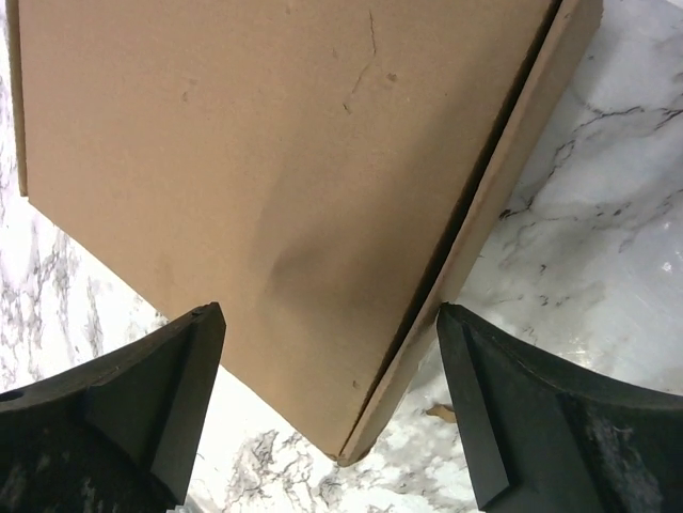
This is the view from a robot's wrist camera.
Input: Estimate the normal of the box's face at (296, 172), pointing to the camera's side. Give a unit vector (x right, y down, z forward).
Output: (-0.53, 0.24, -0.81)
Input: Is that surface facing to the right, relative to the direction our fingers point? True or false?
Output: false
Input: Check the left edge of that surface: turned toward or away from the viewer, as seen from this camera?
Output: away from the viewer
